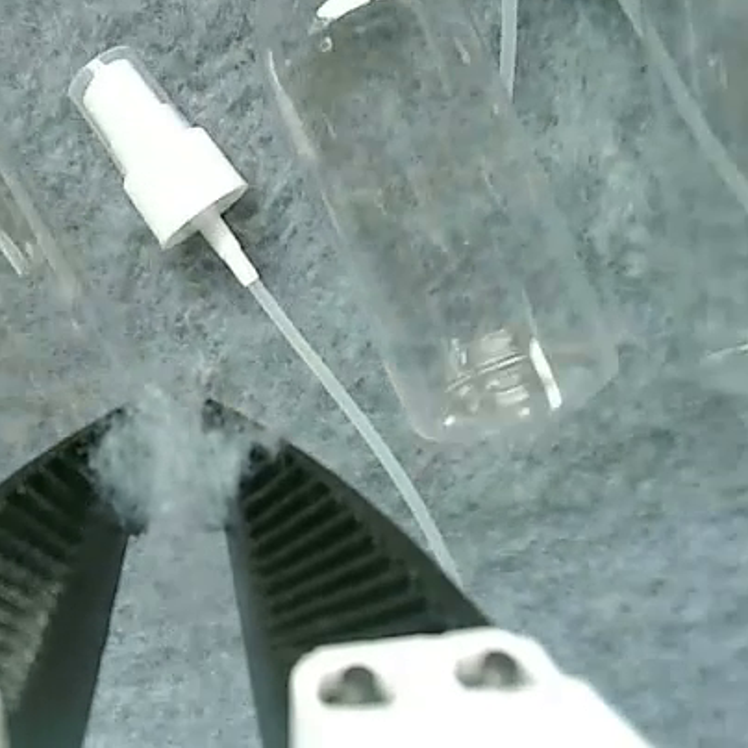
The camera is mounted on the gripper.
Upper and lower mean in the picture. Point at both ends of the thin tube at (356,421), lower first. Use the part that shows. (469,576) and (255,281)
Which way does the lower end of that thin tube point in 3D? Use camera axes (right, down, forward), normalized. (0.56, 0.80, 0.21)
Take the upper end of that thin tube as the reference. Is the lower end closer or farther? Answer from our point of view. farther
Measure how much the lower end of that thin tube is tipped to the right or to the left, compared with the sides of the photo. right by 36 degrees
